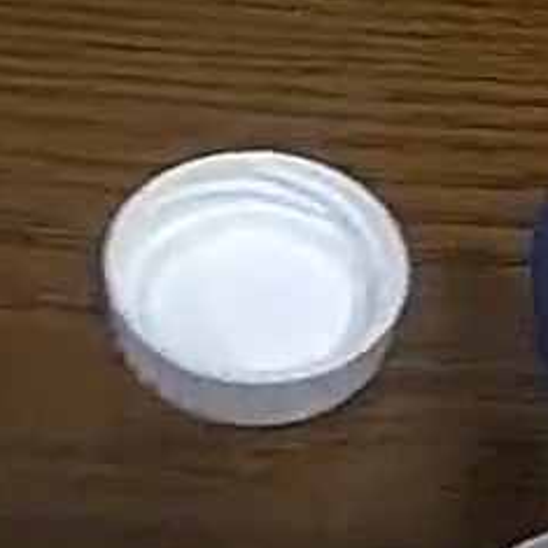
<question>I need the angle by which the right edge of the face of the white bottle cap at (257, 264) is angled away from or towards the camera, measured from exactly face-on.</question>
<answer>6 degrees away from the camera</answer>
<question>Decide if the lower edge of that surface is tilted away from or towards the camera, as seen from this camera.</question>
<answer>towards the camera</answer>
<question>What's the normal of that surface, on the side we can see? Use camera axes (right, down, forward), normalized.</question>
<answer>(0.10, -0.58, -0.81)</answer>
